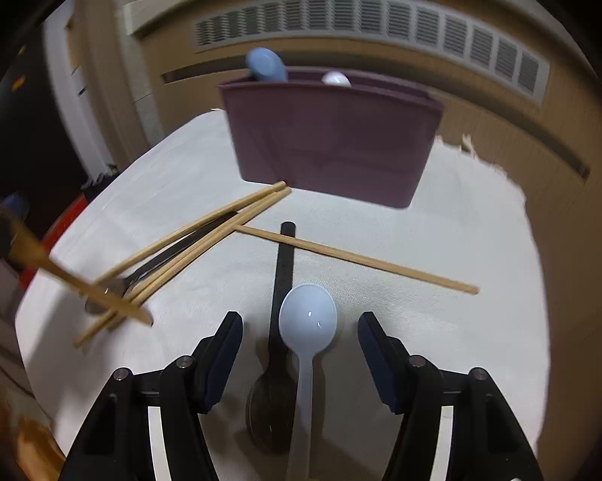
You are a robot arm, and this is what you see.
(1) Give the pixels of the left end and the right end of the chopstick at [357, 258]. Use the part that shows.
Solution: [234, 227] and [478, 292]
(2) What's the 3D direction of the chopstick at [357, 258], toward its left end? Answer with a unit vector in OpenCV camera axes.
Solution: [-0.95, -0.24, 0.21]
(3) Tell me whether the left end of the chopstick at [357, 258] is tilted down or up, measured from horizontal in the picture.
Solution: Up
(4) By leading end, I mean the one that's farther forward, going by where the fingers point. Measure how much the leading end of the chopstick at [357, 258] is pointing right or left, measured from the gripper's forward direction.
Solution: 74° left
